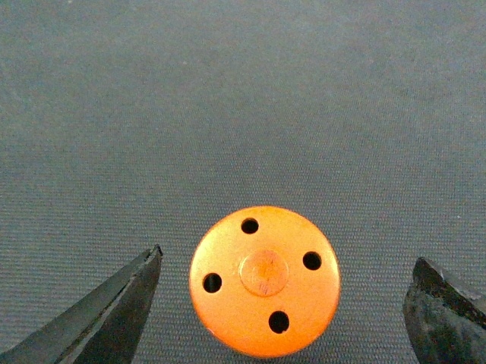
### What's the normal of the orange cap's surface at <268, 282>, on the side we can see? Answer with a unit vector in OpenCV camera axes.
x=-0.02, y=-0.53, z=-0.85

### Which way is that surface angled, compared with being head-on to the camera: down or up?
up

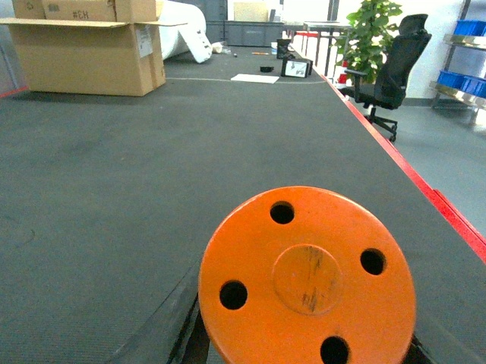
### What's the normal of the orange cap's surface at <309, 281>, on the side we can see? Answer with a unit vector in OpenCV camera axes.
x=-0.05, y=-0.25, z=-0.97

